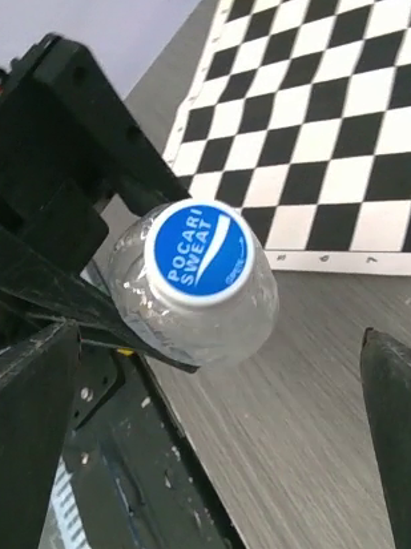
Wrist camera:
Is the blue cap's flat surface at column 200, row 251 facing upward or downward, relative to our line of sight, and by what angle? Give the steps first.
Normal (right, down, forward): (0.01, -0.18, -0.98)
Result: 13° upward
